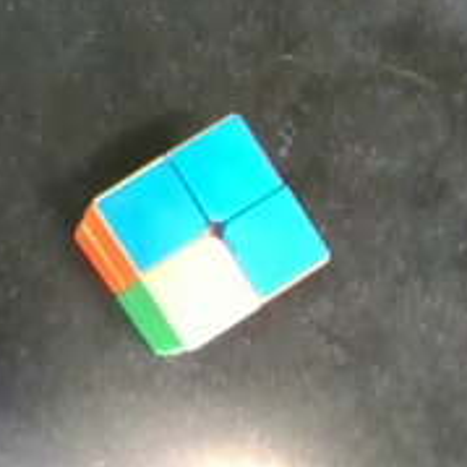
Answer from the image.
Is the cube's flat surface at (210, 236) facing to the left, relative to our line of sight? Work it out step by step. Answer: Normal (right, down, forward): x=0.27, y=-0.17, z=-0.95
Result: No.
